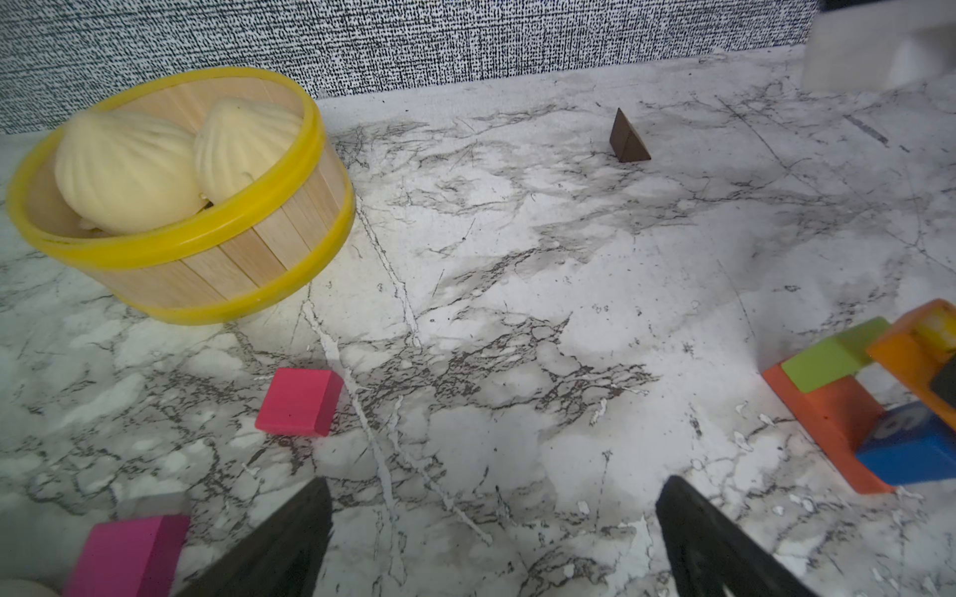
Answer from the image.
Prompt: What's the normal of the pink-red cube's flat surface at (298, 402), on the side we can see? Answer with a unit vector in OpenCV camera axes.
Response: [-0.06, -0.52, -0.85]

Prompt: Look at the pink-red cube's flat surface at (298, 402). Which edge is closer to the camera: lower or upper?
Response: Lower.

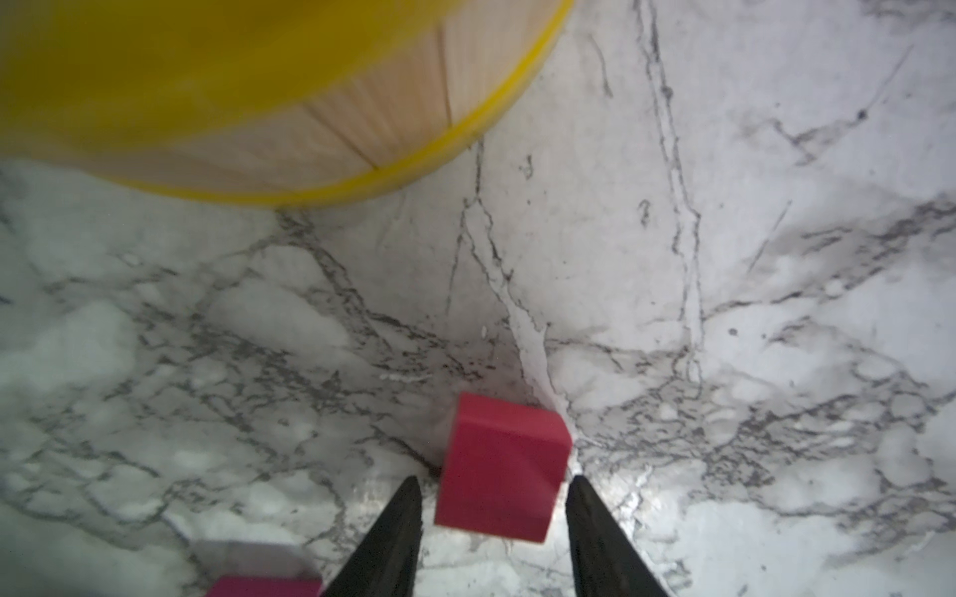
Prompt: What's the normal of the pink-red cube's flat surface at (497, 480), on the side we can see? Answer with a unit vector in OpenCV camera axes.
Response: [0.05, 0.08, -1.00]

